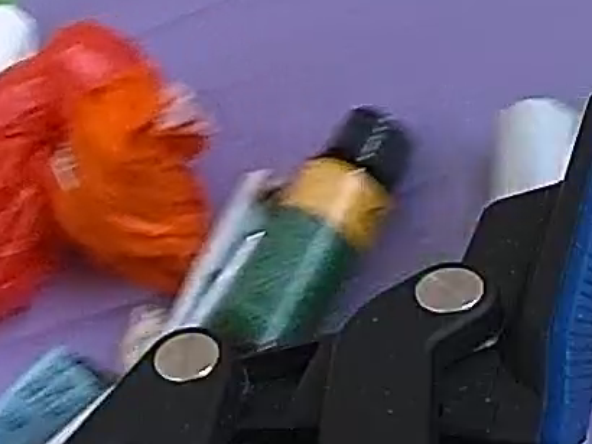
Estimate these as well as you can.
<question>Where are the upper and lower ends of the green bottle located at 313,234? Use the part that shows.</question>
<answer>392,118 and 238,351</answer>
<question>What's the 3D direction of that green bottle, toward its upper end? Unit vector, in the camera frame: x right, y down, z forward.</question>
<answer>(0.55, -0.77, 0.33)</answer>
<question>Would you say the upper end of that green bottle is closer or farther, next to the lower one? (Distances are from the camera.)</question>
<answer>farther</answer>
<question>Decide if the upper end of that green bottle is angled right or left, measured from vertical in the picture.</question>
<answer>right</answer>
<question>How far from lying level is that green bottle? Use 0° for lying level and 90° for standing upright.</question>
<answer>2 degrees</answer>
